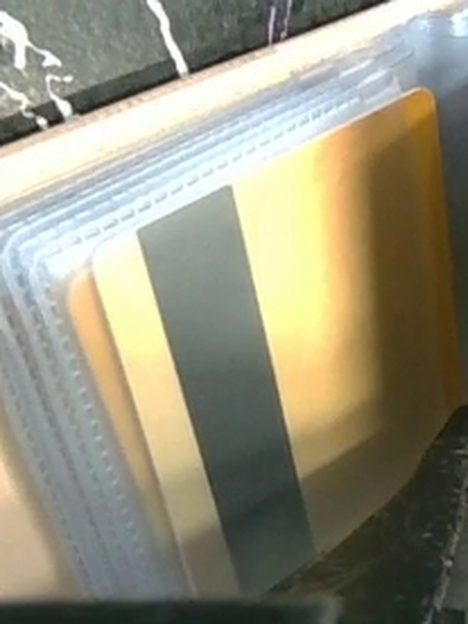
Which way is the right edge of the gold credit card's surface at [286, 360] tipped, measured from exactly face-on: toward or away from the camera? Away from the camera.
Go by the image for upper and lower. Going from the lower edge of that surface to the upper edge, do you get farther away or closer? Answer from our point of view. Closer.
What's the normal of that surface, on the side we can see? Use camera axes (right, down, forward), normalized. [0.62, 0.27, -0.73]
